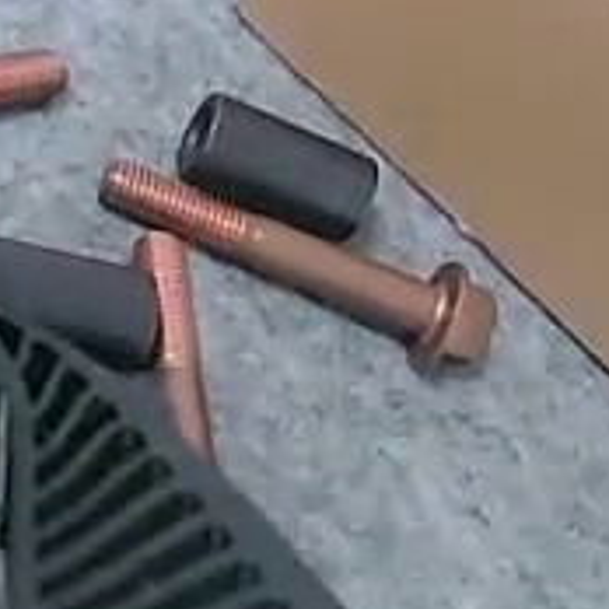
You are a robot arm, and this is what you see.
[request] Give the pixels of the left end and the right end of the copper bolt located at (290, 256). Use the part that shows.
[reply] (102, 179) and (492, 340)
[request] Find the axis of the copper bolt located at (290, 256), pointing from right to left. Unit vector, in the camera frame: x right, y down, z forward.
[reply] [-0.90, -0.36, -0.26]
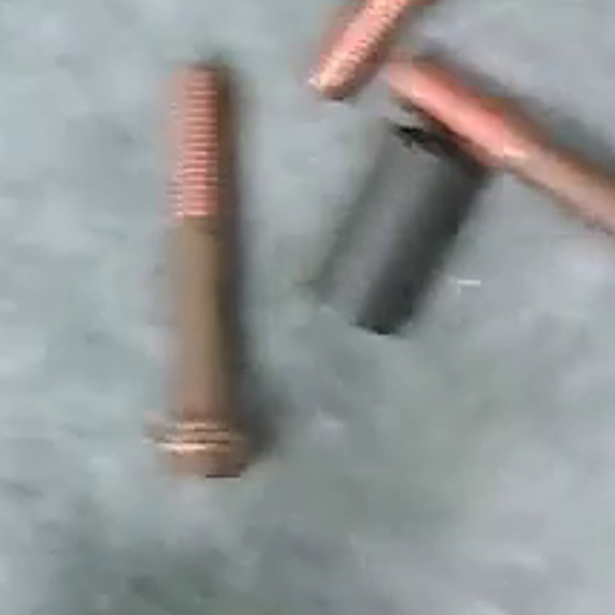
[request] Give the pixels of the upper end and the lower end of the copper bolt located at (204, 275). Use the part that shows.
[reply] (202, 62) and (207, 476)
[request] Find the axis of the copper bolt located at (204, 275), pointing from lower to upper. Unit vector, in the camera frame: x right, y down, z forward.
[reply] [0.04, -1.00, 0.05]
